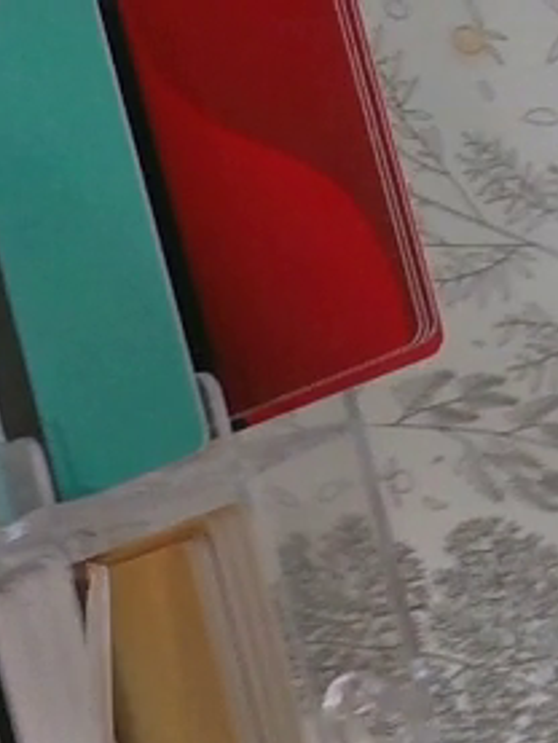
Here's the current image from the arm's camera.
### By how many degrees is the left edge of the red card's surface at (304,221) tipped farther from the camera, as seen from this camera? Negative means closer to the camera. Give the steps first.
Normal (right, down, forward): [-0.38, -0.01, -0.93]
Result: 21

